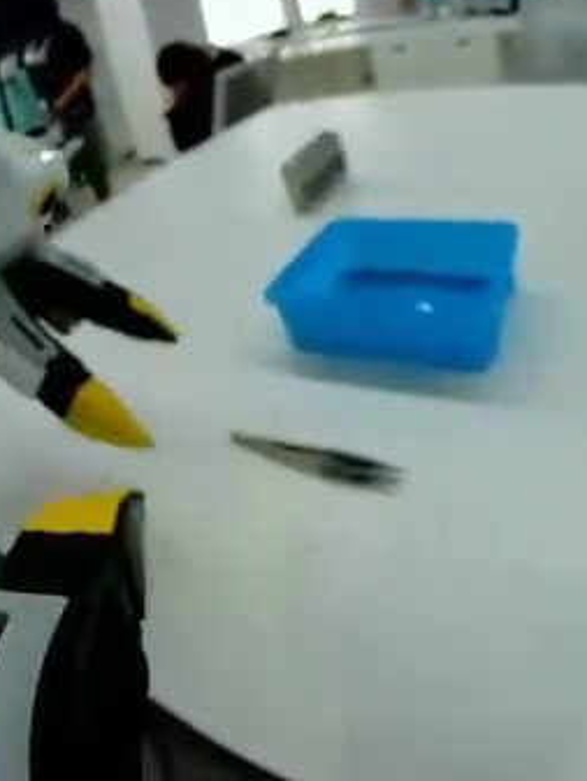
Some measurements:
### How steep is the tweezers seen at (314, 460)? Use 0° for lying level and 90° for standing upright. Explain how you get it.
Ends: left (230, 437); right (400, 479)
Axis, right to left (right, down, forward): [-0.83, -0.15, 0.53]
Up: [-0.30, -0.69, -0.66]
Result: 0°

